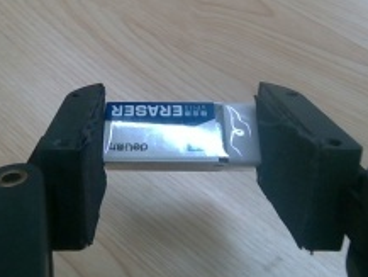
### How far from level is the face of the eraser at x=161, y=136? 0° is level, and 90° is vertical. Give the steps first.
Normal (right, down, forward): (0.06, -0.28, -0.96)
Up: (0.02, -0.37, -0.93)
Result: 6 deg.

